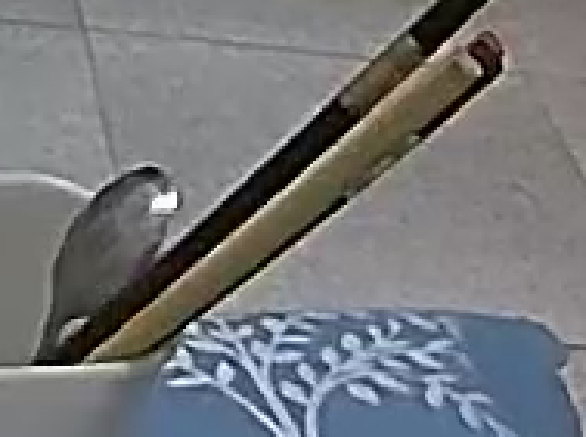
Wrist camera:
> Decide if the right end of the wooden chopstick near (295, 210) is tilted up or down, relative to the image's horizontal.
Up.
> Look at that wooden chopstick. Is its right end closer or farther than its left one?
Closer.
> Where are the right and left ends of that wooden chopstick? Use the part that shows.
(497, 38) and (87, 376)
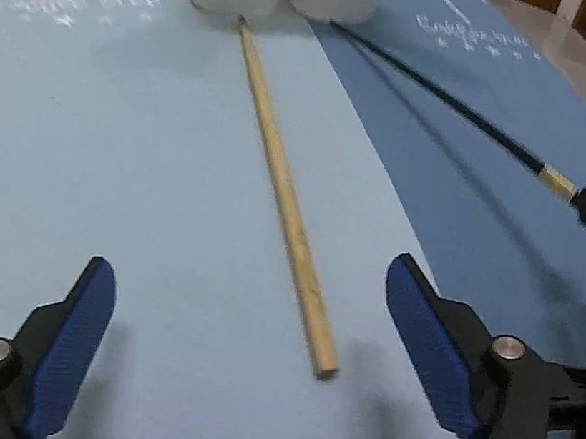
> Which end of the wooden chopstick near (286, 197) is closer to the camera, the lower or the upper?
The lower end.
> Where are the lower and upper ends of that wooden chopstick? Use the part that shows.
(328, 378) and (241, 17)
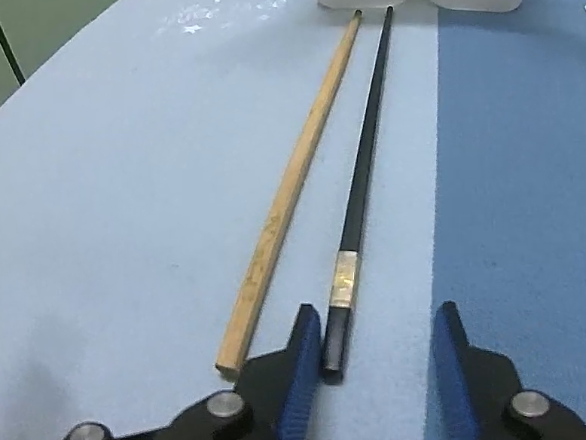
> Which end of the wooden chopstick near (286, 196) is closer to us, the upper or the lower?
The lower end.
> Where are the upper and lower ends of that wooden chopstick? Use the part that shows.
(358, 18) and (225, 378)
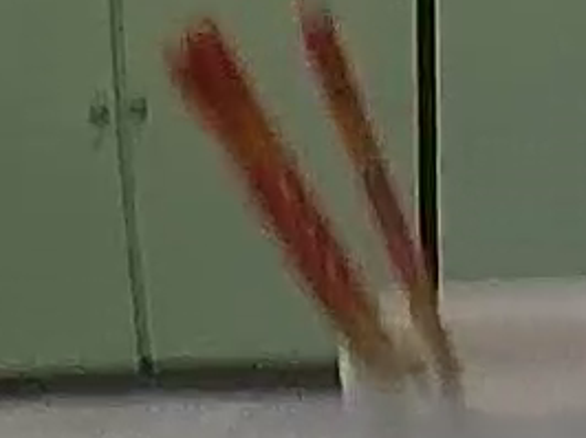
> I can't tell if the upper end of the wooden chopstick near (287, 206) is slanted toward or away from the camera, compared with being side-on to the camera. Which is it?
Toward the camera.
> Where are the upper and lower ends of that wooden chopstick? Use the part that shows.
(183, 30) and (393, 385)
